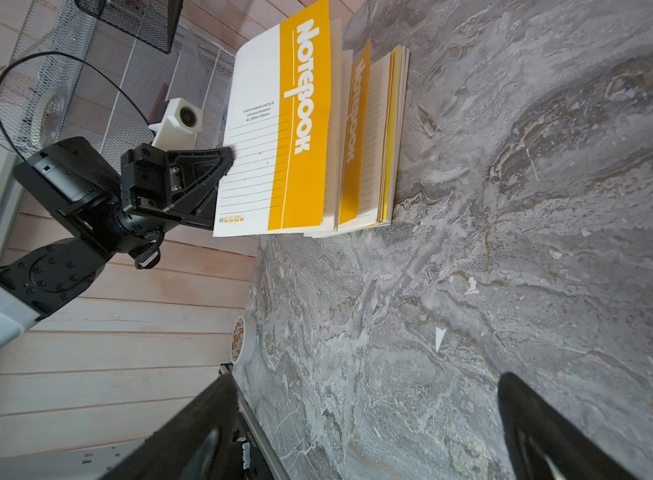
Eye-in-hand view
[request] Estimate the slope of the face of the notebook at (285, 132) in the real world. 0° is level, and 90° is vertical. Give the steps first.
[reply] Normal (right, down, forward): [-0.59, -0.15, -0.79]
Up: [-0.85, -0.21, -0.48]
Result: 24°
